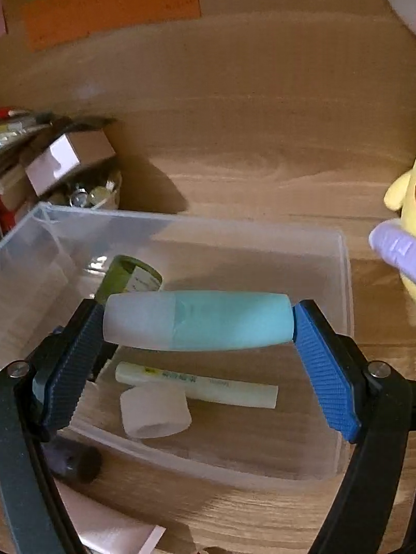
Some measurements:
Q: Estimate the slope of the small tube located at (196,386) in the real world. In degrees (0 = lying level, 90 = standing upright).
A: 3 degrees.
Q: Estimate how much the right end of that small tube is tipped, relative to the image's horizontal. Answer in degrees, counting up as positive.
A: -13
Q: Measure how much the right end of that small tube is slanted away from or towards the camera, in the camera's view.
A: Towards by 10 degrees.
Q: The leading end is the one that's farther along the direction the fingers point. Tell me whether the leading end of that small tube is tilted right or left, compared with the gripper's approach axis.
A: Left.
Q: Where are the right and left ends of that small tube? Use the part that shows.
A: (276,400) and (116,364)
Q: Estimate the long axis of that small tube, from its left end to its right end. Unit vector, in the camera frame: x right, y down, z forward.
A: [0.97, 0.15, -0.20]
